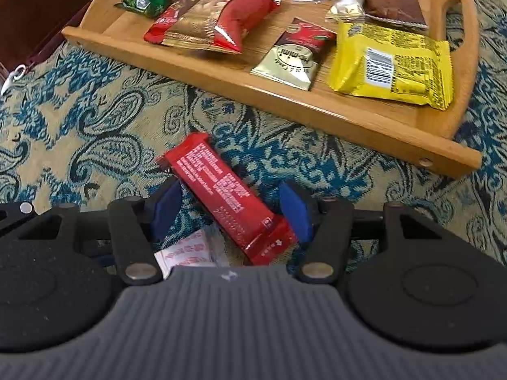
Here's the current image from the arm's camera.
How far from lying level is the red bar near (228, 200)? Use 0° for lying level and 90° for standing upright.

11 deg

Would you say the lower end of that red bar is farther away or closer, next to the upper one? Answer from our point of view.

closer

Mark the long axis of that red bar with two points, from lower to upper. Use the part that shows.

(280, 256) and (177, 142)

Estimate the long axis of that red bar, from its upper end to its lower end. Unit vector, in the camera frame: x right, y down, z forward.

[0.67, 0.72, -0.17]

